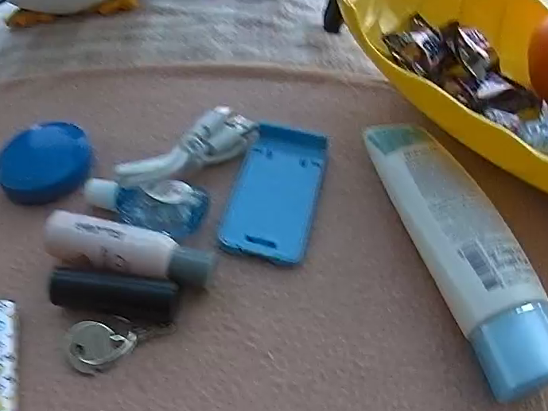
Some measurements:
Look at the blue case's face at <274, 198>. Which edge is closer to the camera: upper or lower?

lower

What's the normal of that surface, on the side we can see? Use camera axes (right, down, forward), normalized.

(0.09, -0.64, -0.76)

